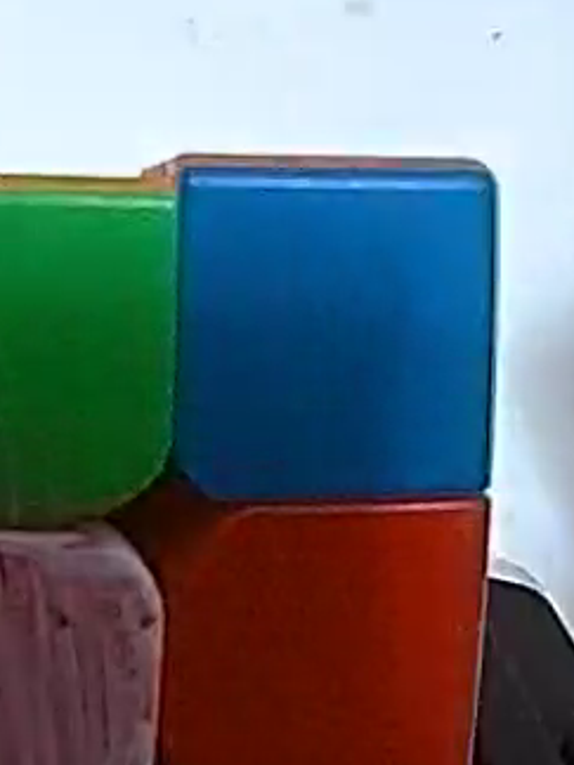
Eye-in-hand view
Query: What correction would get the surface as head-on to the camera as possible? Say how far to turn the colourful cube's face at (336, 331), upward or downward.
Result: Turn it 8 degrees up
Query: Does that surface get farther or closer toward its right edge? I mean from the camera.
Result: Farther
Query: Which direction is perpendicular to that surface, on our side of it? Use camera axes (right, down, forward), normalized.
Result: [0.26, 0.16, -0.95]
